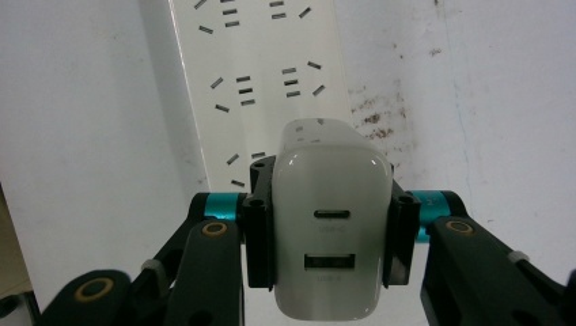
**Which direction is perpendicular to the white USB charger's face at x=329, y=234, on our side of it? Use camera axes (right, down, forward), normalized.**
[0.00, 0.24, -0.97]

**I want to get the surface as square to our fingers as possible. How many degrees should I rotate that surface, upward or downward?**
turn it 4 degrees downward

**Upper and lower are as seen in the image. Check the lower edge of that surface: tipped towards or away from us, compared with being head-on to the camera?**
away from us

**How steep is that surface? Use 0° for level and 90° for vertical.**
9 degrees

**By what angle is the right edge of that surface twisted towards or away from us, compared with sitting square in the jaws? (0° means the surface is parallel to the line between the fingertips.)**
0 degrees

